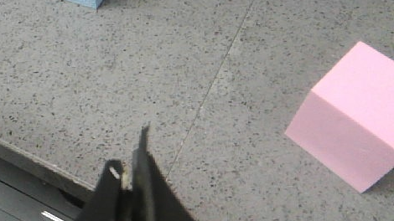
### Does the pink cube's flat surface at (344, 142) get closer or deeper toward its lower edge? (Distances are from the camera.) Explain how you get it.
Normal (right, down, forward): (-0.68, 0.59, -0.44)
Result: Deeper

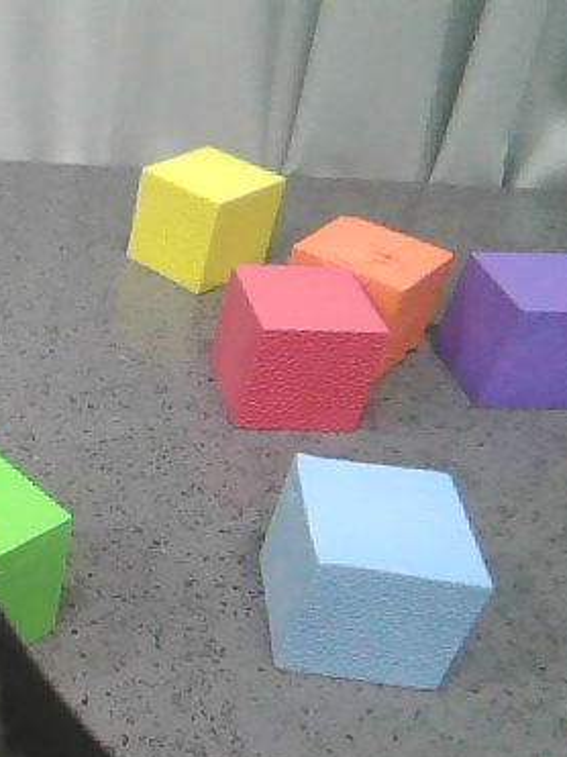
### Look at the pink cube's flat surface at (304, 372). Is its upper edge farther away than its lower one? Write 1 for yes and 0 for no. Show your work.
Normal (right, down, forward): (0.25, 0.59, -0.77)
Result: 0

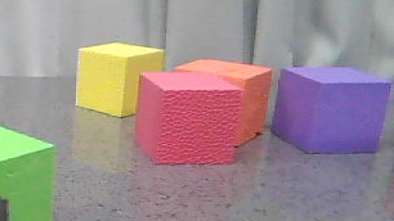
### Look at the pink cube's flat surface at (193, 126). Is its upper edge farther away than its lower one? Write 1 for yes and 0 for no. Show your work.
Normal (right, down, forward): (0.35, 0.27, -0.90)
Result: 0

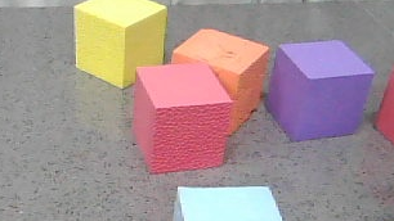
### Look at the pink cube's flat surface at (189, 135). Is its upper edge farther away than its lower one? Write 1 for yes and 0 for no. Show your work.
Normal (right, down, forward): (0.30, 0.53, -0.79)
Result: 0

